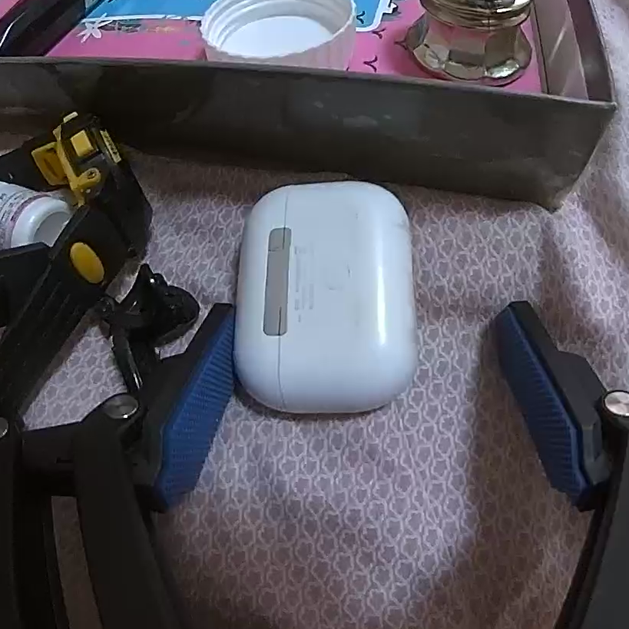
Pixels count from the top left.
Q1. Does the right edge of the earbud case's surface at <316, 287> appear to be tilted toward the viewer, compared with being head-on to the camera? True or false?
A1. True

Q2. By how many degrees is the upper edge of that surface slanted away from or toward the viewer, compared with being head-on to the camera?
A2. Away by 21 deg

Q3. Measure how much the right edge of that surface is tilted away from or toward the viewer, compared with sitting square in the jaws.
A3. Toward by 2 deg

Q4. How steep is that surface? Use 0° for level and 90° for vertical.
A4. 4 deg

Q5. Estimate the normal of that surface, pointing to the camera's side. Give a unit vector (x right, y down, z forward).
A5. x=-0.14, y=-0.30, z=-0.94

